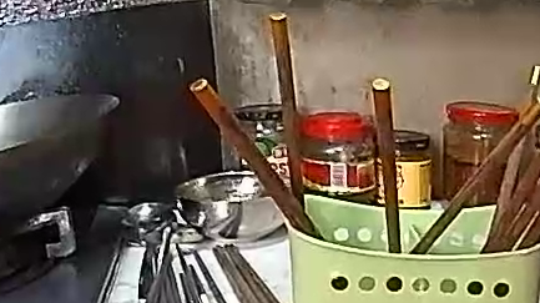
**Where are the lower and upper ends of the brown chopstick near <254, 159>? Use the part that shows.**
<313, 238> and <193, 82>

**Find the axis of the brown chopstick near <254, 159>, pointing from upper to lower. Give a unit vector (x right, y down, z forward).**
x=0.46, y=0.67, z=0.59

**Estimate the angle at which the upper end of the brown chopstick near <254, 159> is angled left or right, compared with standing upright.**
28° left

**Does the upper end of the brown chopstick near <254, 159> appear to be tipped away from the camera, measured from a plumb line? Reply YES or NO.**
NO

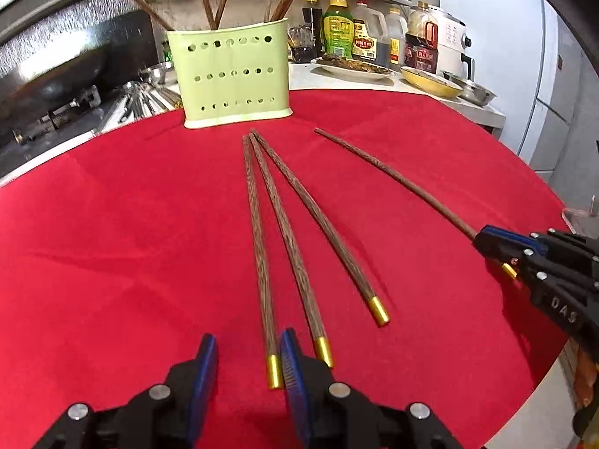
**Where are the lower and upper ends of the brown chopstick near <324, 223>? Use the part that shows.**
<385, 324> and <252, 129>

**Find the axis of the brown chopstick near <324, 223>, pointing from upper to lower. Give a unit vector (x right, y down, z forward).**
x=0.39, y=0.64, z=-0.66

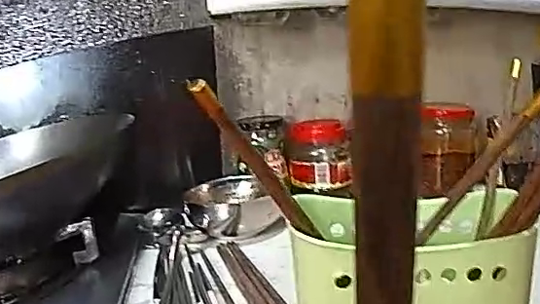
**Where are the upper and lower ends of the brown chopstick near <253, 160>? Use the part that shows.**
<189, 80> and <315, 241>

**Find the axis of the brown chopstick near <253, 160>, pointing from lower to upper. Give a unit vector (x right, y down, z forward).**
x=-0.49, y=-0.67, z=-0.56

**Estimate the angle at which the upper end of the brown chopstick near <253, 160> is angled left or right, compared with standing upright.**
28° left

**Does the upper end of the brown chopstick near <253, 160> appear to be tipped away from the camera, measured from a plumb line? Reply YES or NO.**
NO

